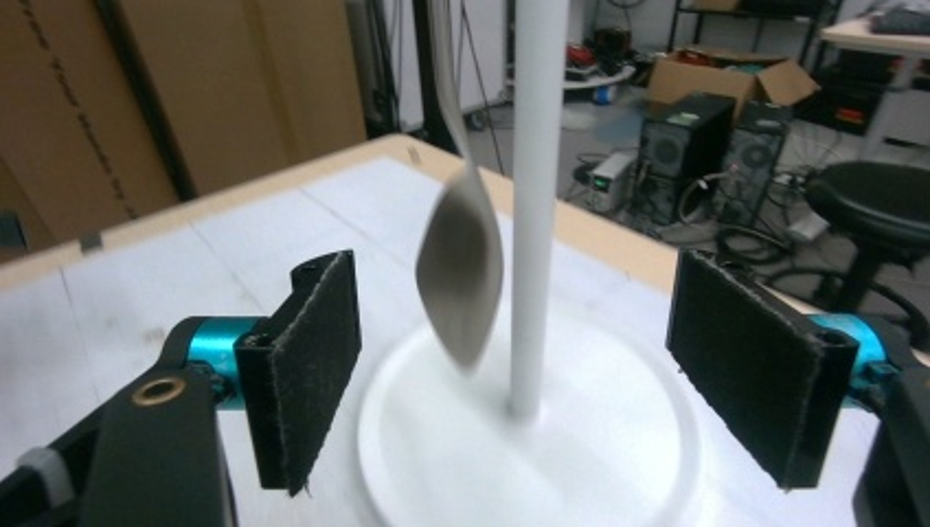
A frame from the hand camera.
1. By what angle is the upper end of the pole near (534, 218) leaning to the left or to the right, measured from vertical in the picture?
3 degrees to the right
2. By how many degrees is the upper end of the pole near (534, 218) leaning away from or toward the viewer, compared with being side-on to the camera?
36 degrees toward the viewer
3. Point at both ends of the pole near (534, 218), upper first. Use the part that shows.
(545, 0) and (523, 420)
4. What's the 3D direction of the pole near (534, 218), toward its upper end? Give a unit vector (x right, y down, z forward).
x=-0.04, y=-0.81, z=-0.58
